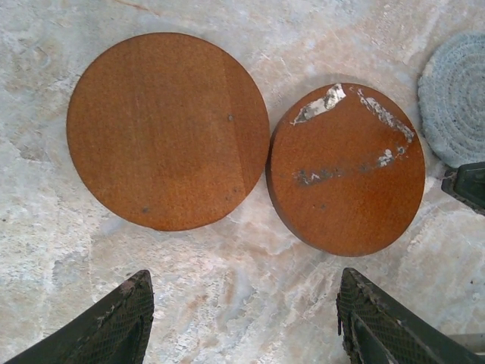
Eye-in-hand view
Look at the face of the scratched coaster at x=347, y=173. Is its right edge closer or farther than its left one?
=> Farther.
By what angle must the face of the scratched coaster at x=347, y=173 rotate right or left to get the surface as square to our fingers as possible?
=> Turn it 16° left.
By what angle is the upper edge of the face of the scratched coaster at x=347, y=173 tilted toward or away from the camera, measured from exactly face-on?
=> 5° away from the camera.
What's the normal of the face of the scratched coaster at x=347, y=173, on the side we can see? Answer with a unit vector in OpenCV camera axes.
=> (0.23, -0.05, -0.97)
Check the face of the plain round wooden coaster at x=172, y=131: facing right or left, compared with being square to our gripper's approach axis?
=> Right.
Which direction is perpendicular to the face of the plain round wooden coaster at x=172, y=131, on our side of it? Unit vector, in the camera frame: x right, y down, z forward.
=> (0.23, -0.05, -0.97)
